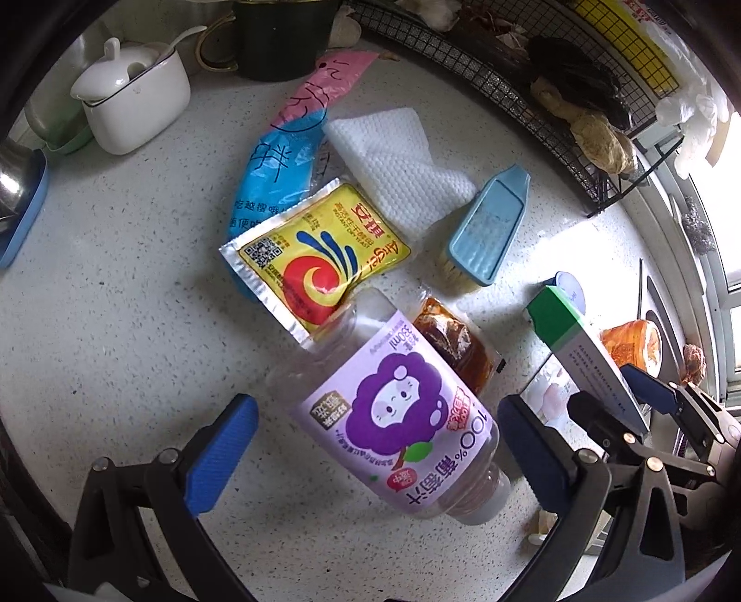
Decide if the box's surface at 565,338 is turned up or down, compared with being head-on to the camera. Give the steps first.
Normal (right, down, forward): [-0.69, 0.21, -0.69]
Result: Down
